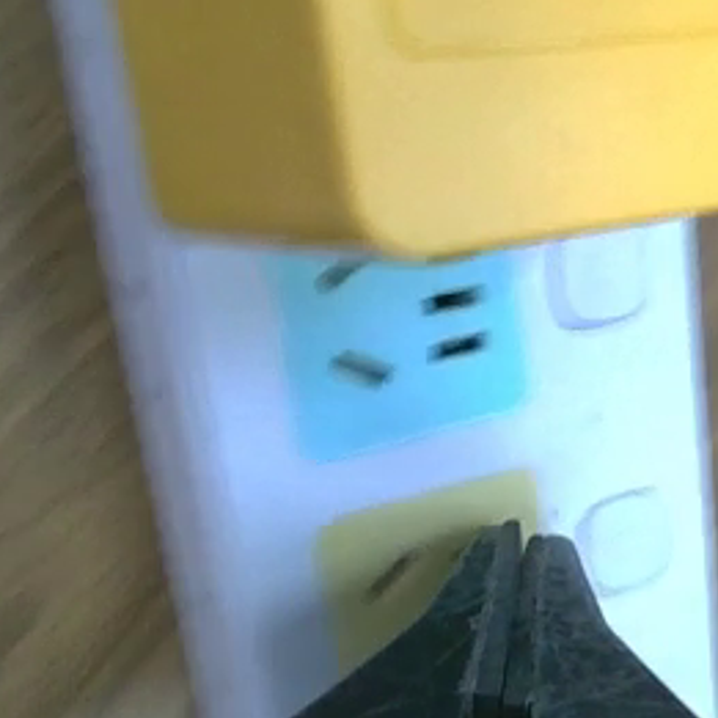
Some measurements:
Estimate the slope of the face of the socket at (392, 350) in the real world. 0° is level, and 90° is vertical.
2 degrees.
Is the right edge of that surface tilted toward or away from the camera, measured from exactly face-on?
Away.
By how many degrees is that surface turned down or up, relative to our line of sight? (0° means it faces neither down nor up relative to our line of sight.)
9 degrees down.
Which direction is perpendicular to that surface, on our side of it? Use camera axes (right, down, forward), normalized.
(0.38, 0.14, -0.91)
